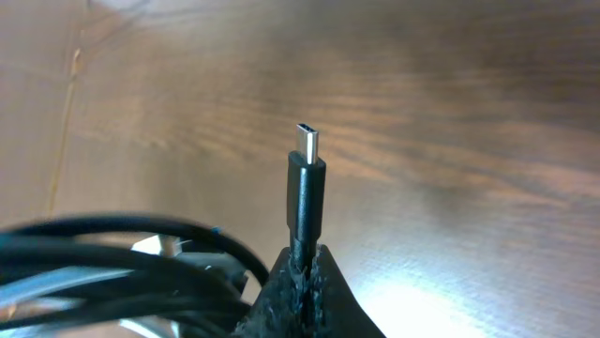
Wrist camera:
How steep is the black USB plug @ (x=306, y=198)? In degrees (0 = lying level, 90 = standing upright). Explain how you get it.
Ends: upper (x=309, y=124); lower (x=302, y=275)
Axis, lower to upper (right, down, forward): (0.05, -1.00, -0.04)
Up: (-0.59, -0.10, -0.80)
Result: 6°
